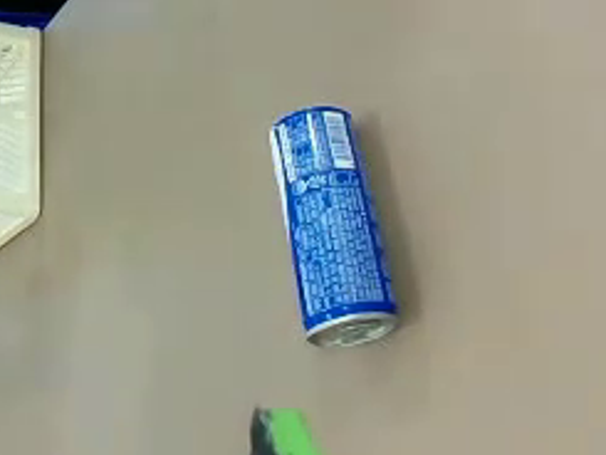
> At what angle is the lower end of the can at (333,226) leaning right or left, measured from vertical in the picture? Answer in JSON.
{"direction": "right", "degrees": 13}
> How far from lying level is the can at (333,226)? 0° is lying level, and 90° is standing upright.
2 degrees
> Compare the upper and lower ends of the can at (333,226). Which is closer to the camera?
The lower end
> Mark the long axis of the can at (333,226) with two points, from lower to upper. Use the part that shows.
(358,343) and (304,109)
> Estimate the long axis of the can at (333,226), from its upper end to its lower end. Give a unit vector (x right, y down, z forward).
[0.20, 0.91, -0.37]
